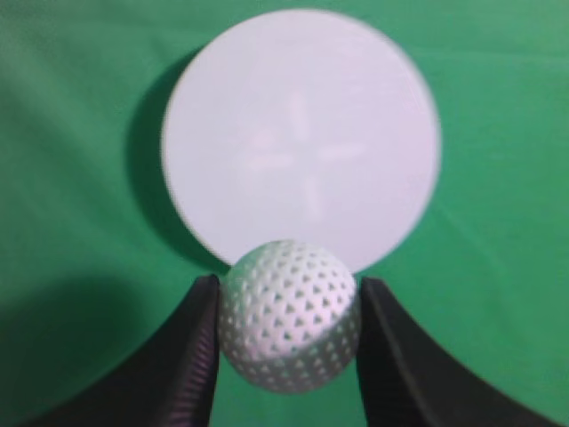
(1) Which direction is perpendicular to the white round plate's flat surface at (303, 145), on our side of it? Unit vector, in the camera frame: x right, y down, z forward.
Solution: x=0.06, y=0.25, z=-0.97
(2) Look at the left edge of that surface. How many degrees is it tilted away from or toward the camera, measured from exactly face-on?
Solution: toward by 6°
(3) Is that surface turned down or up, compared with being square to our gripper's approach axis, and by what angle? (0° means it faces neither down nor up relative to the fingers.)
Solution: up by 8°
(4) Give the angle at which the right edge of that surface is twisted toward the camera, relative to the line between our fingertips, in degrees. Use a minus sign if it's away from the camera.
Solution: -4
